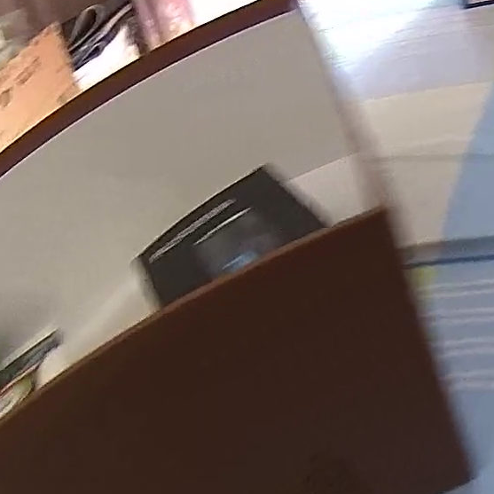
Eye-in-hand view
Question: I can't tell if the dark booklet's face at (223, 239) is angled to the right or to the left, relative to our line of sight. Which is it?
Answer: Left

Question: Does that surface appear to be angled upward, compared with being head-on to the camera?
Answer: Yes

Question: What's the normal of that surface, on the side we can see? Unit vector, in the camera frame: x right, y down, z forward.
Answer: x=-0.42, y=-0.74, z=-0.52

